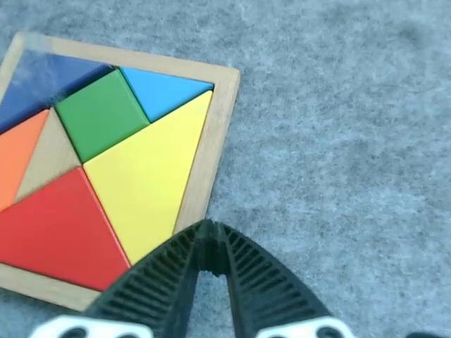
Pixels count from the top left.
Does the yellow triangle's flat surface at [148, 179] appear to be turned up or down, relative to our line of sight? up
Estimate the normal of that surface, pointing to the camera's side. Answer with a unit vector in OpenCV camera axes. (-0.05, -0.22, -0.97)
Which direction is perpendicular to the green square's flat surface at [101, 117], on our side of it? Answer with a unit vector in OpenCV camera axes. (-0.08, -0.24, -0.97)
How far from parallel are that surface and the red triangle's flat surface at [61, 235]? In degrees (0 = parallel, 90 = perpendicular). 3°
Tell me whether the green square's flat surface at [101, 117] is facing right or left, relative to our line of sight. left
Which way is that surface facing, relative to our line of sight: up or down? up
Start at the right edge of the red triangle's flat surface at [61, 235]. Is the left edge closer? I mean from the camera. no
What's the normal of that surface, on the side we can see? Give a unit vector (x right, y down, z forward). (-0.08, -0.19, -0.98)
